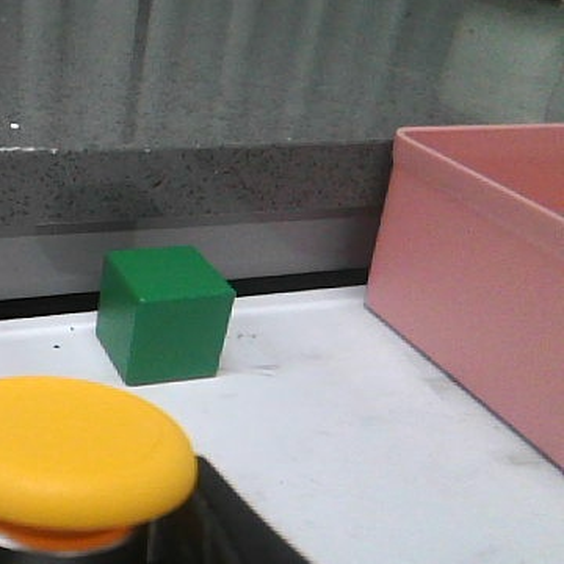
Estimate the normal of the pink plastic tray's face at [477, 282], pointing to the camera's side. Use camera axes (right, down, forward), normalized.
x=-0.84, y=0.13, z=-0.52

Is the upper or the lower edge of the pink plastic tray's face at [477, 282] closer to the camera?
upper

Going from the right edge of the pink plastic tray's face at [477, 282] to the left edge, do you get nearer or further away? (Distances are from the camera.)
further away

